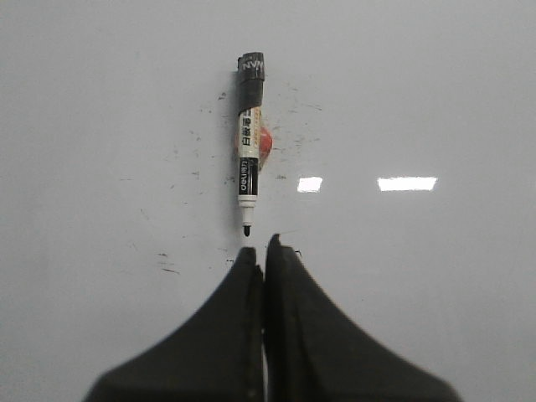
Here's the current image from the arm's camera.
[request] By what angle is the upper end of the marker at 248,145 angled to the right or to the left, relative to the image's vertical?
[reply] 2° to the right
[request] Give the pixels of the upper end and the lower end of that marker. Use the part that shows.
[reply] 251,52 and 246,235
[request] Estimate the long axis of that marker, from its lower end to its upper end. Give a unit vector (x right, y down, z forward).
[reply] x=0.03, y=-1.00, z=0.00
